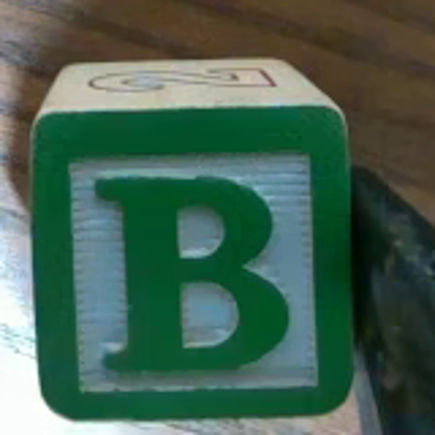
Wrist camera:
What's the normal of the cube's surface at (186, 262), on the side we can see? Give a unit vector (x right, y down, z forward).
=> (0.10, 0.29, -0.95)
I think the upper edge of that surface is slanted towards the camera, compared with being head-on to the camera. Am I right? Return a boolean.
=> True
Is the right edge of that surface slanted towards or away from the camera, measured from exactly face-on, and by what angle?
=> Away by 4°
